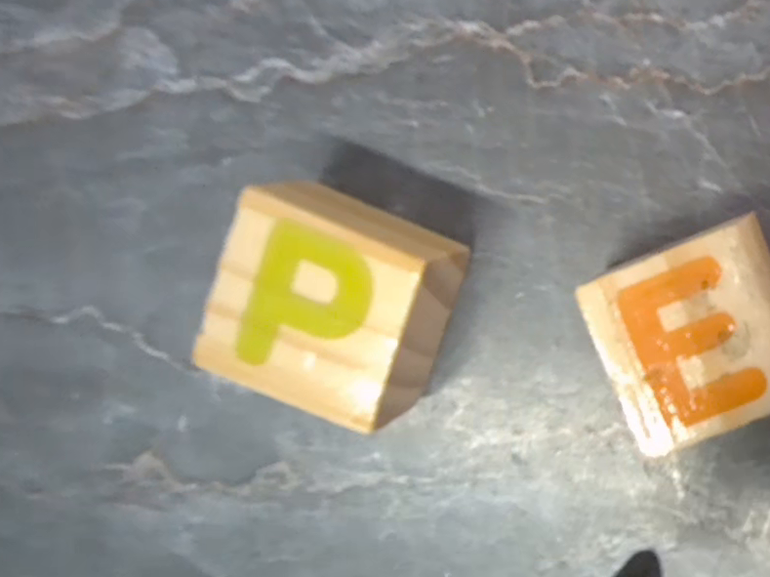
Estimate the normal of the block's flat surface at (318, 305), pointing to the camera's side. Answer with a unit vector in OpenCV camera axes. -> (-0.55, 0.17, -0.82)
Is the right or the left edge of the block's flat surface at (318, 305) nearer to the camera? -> Right.
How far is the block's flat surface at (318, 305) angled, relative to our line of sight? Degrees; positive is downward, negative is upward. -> 13
